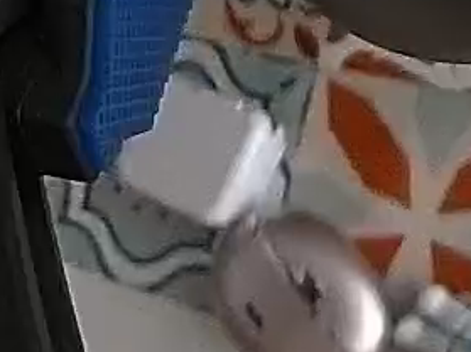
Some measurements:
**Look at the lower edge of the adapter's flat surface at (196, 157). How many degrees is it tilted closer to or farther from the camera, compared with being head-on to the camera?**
closer to the camera by 8°

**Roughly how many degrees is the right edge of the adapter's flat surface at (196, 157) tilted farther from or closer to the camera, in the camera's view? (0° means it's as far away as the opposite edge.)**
closer to the camera by 22°

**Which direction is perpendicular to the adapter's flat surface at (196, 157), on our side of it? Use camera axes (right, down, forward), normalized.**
[-0.34, -0.11, -0.93]

